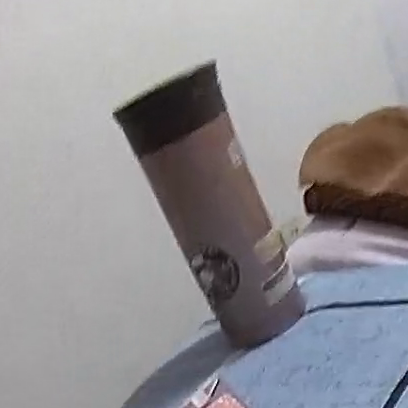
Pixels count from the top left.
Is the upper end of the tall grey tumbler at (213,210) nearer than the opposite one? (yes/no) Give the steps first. Ends: upper (164,82); lower (269,338)
Axis, lower to upper (right, down, forward): x=-0.41, y=-0.89, z=-0.17
Result: Yes.
